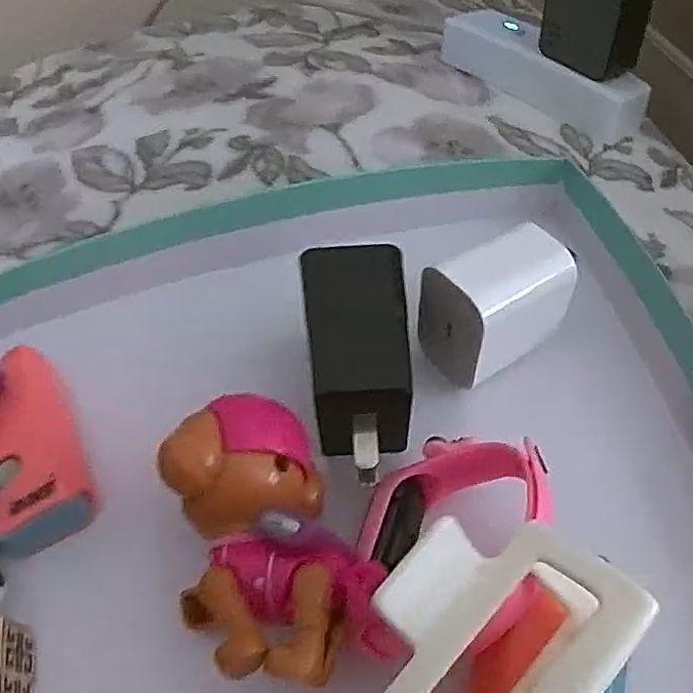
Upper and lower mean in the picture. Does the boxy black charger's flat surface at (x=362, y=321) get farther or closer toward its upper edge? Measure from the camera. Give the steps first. Normal (right, down, forward): (-0.03, -0.54, -0.84)
Result: Farther
